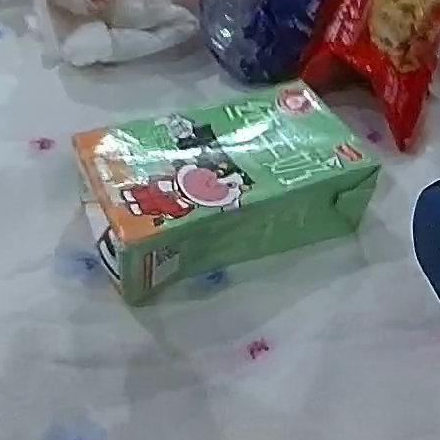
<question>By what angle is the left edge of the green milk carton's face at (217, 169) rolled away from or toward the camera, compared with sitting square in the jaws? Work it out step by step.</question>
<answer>Normal (right, down, forward): (0.10, -0.67, -0.74)
Line between the fingertips: (0.99, -0.02, 0.12)
Result: 1° toward.</answer>
